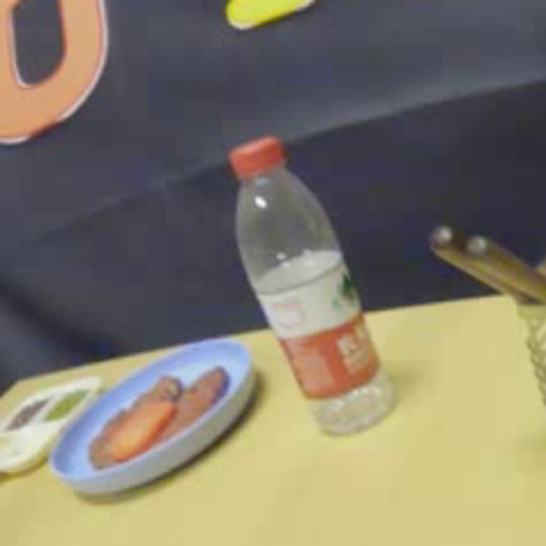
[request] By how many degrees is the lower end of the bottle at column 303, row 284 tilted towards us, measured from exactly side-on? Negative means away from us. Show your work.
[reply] Ends: lower column 365, row 427; upper column 252, row 141
Axis, upper to lower (right, down, forward): [0.36, 0.92, 0.15]
Result: -11
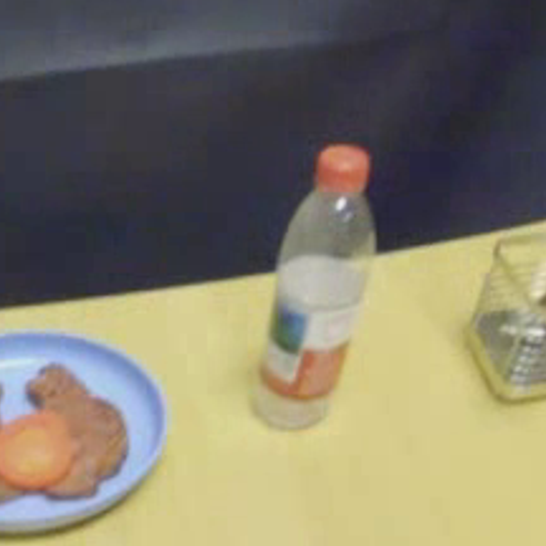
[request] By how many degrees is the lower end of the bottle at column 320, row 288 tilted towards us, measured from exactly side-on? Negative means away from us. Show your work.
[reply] Ends: lower column 282, row 429; upper column 344, row 144
Axis, upper to lower (right, down, forward): [-0.14, 0.89, 0.45]
Result: -28
